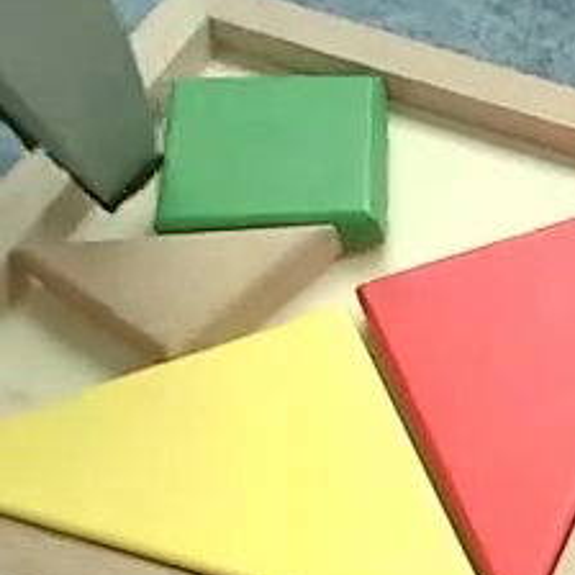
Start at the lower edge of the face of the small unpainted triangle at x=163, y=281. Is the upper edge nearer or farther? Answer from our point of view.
farther

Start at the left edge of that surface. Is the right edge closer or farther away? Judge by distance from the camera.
closer

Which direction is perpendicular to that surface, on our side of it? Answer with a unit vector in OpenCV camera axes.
(-0.24, -0.61, -0.75)

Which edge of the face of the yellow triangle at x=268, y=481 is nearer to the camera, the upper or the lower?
lower

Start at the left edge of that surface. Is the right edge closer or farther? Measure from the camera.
closer

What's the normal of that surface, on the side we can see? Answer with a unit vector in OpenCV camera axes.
(-0.22, -0.61, -0.76)

